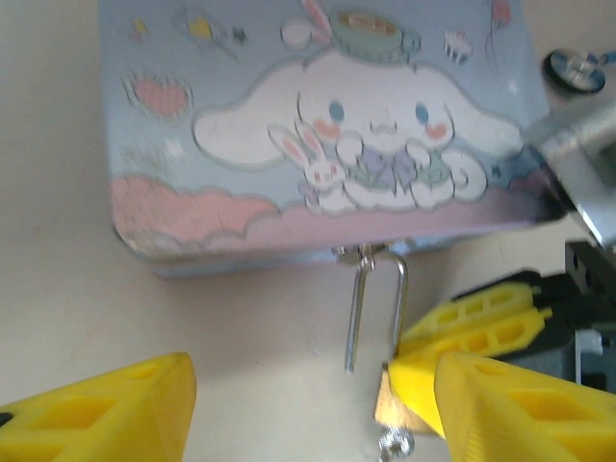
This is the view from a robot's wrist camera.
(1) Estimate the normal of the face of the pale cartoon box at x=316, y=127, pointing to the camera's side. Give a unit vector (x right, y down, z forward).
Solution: (0.30, -0.22, -0.93)
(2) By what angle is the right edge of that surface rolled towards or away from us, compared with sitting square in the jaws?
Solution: away by 18°
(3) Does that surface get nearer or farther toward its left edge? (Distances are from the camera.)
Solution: nearer
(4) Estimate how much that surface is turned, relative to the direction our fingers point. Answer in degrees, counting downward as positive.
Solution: -39
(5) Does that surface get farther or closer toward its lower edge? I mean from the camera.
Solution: closer
